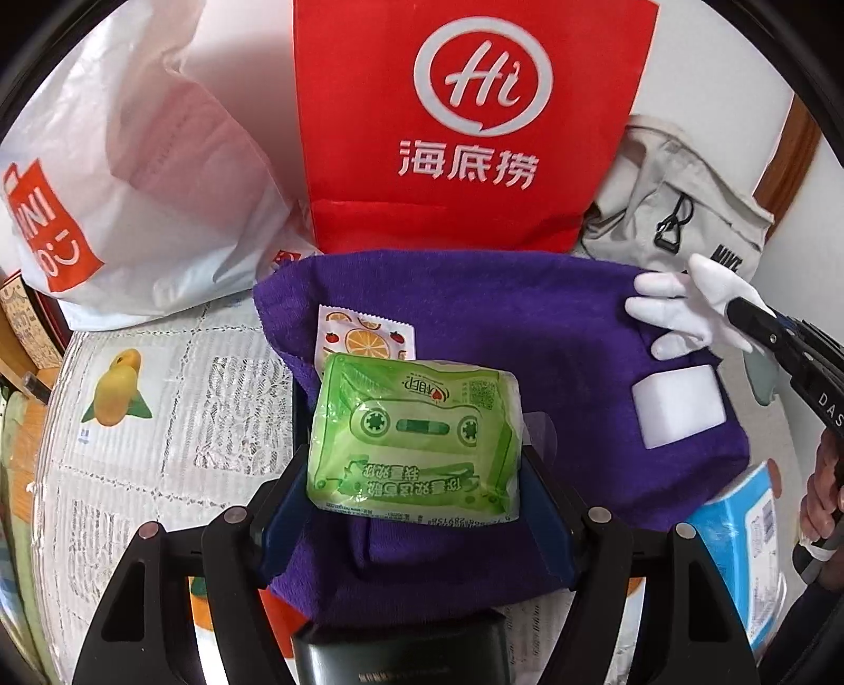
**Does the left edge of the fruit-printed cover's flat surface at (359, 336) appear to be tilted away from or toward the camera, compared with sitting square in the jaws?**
Toward

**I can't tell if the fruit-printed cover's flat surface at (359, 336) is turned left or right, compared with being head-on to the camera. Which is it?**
Right

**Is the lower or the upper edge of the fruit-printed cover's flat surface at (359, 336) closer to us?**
Lower

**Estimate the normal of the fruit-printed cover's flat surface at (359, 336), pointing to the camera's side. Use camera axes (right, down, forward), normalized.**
(0.51, -0.59, -0.63)

